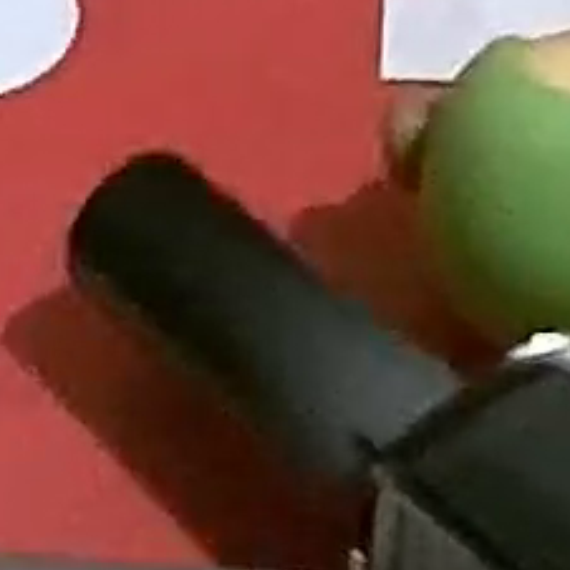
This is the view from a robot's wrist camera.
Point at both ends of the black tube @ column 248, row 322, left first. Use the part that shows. column 96, row 187 and column 399, row 457
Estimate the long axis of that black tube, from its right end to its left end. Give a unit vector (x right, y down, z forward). (-0.64, -0.54, 0.54)
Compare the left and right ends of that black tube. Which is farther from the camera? The left end.
